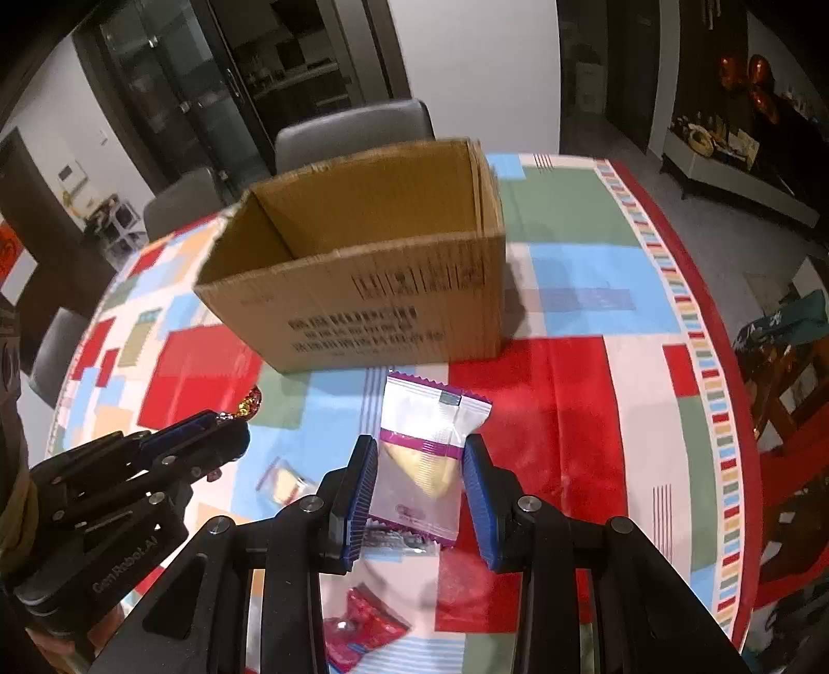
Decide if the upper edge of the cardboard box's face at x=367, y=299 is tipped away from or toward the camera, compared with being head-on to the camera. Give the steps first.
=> Normal (right, down, forward): [-0.02, 0.85, -0.52]
Result: toward the camera
